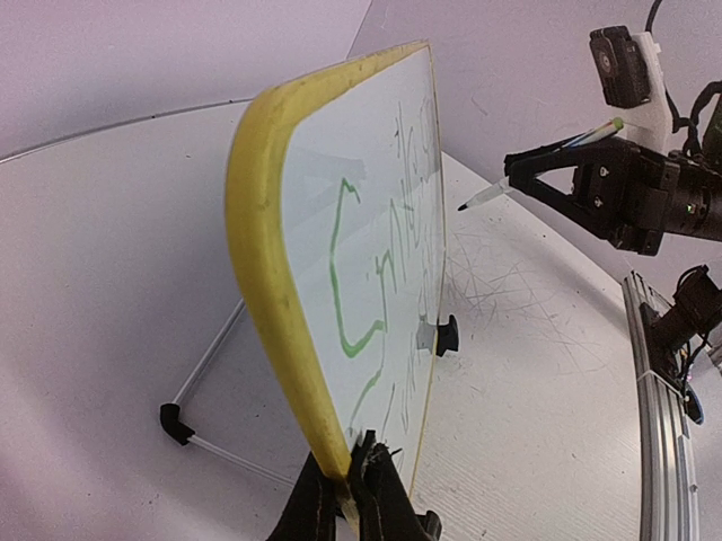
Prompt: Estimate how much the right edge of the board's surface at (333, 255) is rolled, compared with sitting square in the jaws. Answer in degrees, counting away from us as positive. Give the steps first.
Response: Normal (right, down, forward): [0.96, 0.02, -0.28]
Line between the fingertips: [1.00, 0.00, 0.02]
Result: 73

